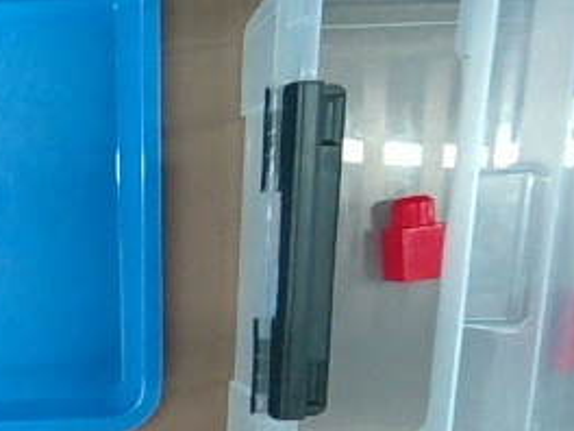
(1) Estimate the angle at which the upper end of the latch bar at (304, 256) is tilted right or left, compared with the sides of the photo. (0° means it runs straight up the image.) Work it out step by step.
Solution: Ends: upper (317, 79); lower (292, 421)
Result: right by 4 degrees
